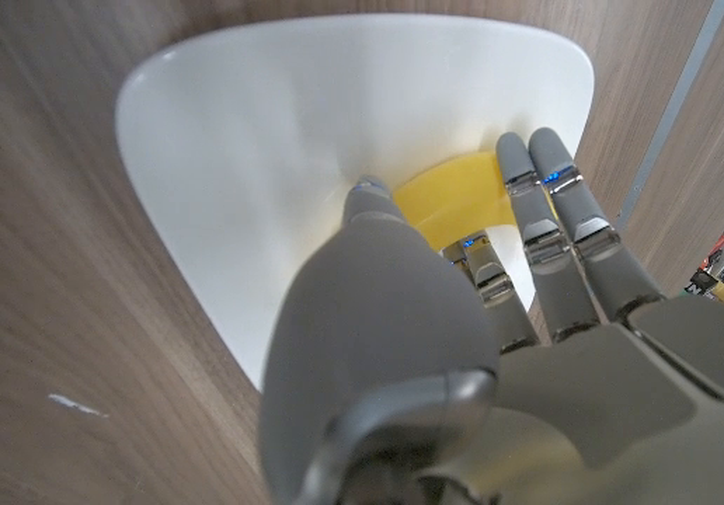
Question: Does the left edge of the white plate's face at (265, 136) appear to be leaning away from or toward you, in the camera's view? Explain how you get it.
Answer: Normal (right, down, forward): x=0.37, y=0.66, z=-0.66
Result: Toward me

